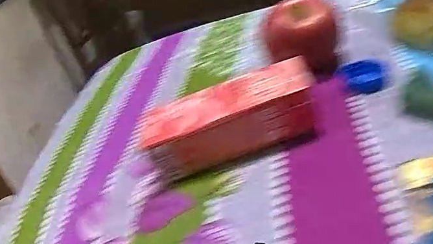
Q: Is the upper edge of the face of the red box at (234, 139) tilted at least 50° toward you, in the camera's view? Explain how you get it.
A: Normal (right, down, forward): x=0.02, y=0.44, z=-0.90
Result: No
